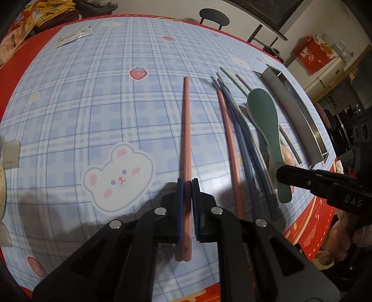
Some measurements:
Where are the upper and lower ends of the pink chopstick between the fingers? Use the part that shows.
(186, 76) and (187, 261)

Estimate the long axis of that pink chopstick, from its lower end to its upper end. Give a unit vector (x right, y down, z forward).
(0.00, -0.90, 0.43)

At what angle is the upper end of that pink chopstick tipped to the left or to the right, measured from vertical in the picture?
0 degrees

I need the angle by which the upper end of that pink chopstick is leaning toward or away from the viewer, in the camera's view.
29 degrees away

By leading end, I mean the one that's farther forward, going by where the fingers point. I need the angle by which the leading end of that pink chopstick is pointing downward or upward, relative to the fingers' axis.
48 degrees up

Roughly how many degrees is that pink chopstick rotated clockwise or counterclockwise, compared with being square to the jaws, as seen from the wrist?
0 degrees

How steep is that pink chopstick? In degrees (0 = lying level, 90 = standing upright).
1 degree

